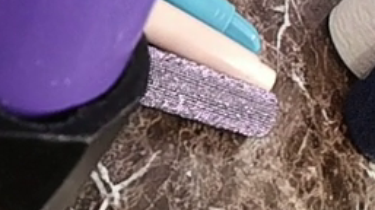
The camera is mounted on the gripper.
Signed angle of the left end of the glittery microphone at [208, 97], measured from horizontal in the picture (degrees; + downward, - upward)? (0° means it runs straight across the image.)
-19
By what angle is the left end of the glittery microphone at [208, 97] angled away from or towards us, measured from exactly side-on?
26° towards.
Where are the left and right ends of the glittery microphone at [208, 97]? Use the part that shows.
[142, 74] and [275, 120]
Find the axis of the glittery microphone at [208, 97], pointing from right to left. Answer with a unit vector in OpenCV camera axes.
[-0.87, -0.30, -0.40]
